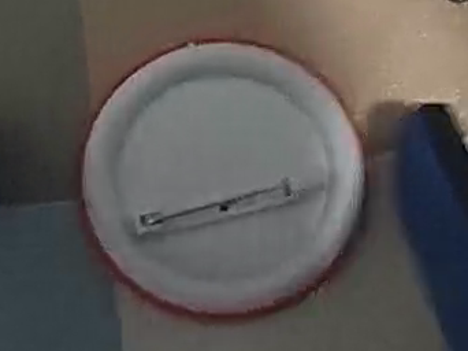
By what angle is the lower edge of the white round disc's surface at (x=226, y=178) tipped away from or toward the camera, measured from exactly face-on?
Toward by 8°.
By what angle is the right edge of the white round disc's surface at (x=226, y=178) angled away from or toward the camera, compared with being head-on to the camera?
Away by 3°.
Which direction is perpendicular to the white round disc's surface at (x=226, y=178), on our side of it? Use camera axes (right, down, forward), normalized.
(0.06, -0.14, -0.99)
